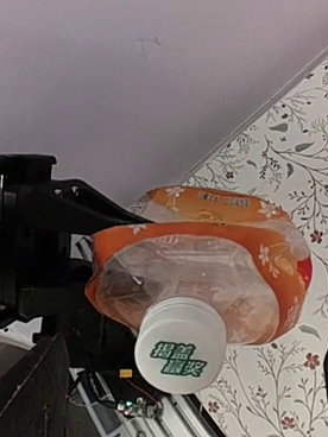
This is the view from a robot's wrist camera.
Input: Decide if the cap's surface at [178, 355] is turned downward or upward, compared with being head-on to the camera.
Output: Downward
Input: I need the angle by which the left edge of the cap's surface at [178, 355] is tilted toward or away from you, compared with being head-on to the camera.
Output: 4° away from me
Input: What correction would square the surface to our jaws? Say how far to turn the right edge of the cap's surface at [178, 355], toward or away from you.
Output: Turn it 2° away from me
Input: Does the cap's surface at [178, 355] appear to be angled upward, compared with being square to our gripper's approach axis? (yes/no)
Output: Yes
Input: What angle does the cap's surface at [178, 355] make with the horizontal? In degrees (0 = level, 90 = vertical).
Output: 47°
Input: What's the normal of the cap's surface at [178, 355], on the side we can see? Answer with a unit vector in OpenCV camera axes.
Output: (-0.10, 0.19, -0.98)
